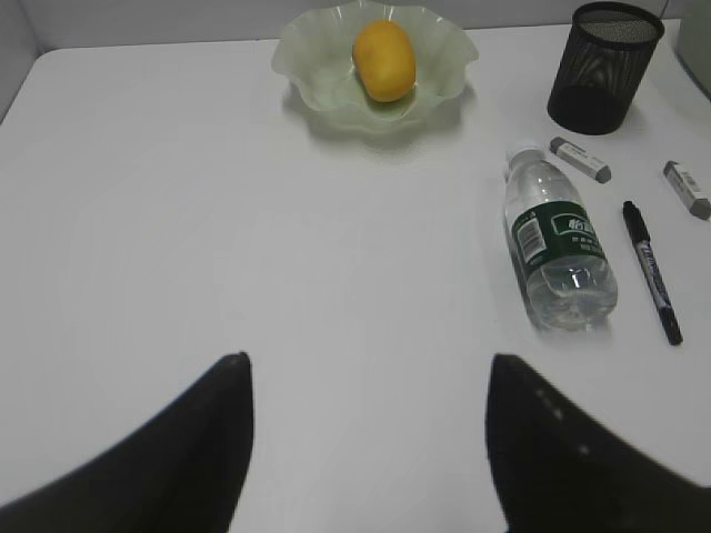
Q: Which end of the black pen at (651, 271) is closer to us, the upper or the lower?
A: the lower end
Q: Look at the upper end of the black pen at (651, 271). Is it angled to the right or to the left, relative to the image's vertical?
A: to the left
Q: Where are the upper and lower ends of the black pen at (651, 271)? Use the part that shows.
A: (626, 201) and (677, 344)
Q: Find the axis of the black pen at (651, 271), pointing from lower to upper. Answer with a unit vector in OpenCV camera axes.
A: x=0.06, y=-0.79, z=0.61
